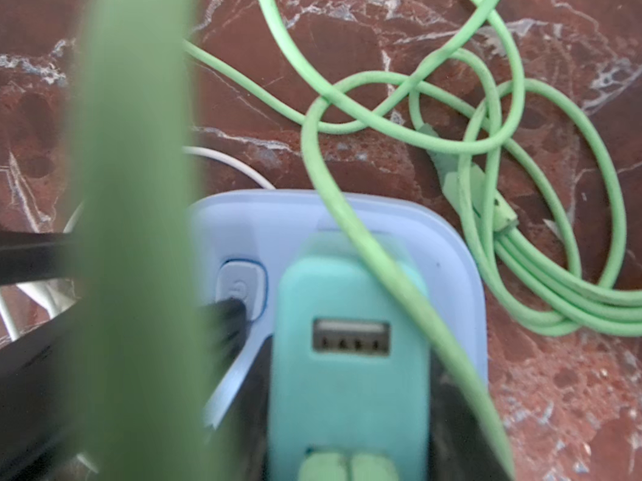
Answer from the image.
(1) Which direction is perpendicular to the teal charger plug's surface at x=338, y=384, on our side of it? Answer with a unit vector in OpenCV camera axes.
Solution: (-0.10, 0.12, -0.99)
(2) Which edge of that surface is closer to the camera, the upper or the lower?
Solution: upper
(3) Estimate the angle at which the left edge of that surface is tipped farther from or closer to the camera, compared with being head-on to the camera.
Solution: 4 deg farther
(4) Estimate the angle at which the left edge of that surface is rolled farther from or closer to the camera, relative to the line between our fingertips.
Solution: 4 deg farther
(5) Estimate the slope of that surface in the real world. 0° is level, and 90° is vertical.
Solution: 8 deg
